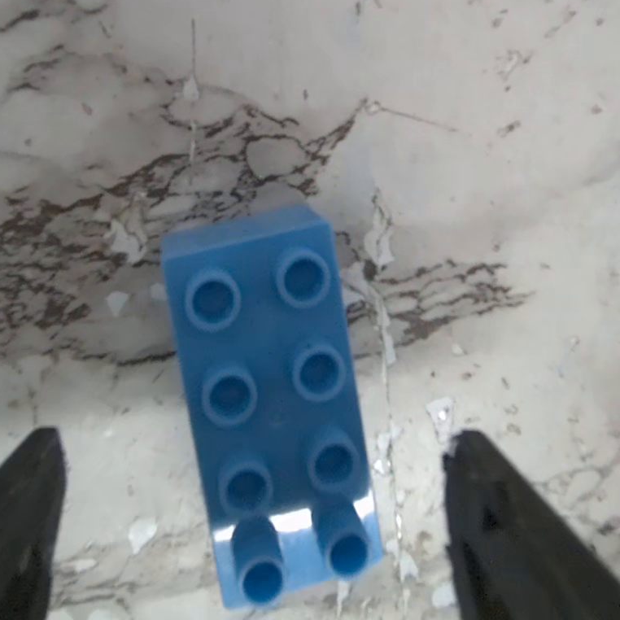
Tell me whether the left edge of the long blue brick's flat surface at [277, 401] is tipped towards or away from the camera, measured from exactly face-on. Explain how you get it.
Normal (right, down, forward): x=0.23, y=0.30, z=-0.92
Result: Towards.
